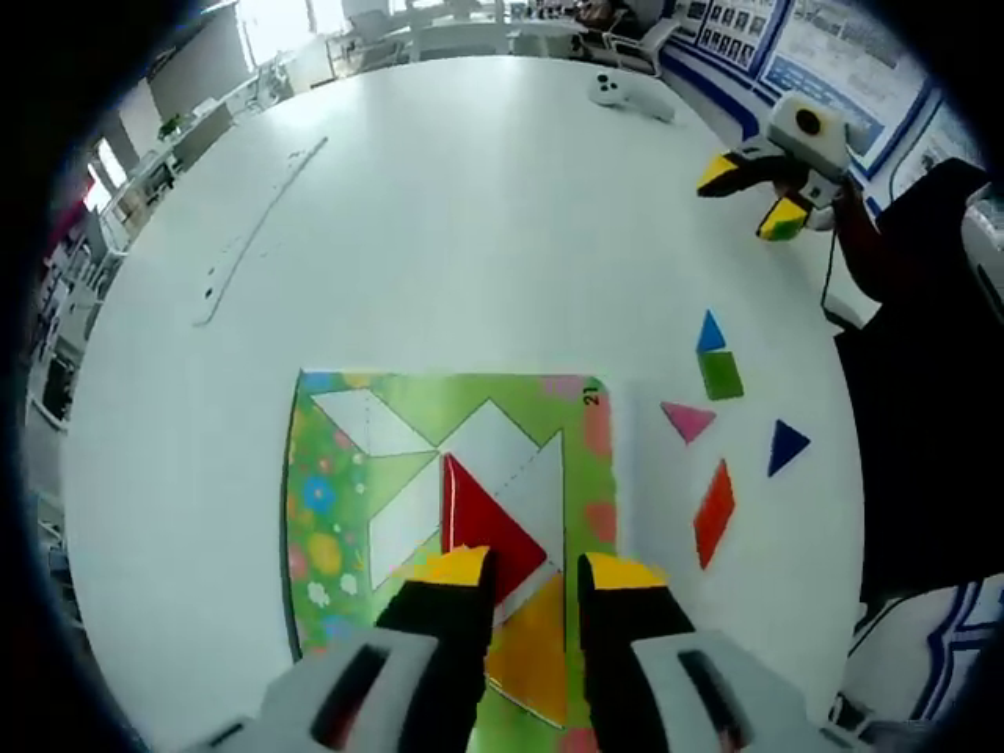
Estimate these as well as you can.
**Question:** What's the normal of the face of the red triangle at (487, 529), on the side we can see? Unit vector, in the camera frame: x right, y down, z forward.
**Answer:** [-0.02, -0.39, -0.92]

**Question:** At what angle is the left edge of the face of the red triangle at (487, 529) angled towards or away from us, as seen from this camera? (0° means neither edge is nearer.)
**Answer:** Away from us by 4 deg.

